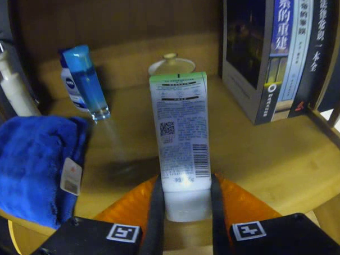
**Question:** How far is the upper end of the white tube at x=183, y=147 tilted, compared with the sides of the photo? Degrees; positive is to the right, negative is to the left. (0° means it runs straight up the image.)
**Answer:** -3

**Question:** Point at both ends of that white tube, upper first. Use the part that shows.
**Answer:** x=179, y=72 and x=187, y=222

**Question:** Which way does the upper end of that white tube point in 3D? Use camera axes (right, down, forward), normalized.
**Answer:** (-0.04, -1.00, -0.02)

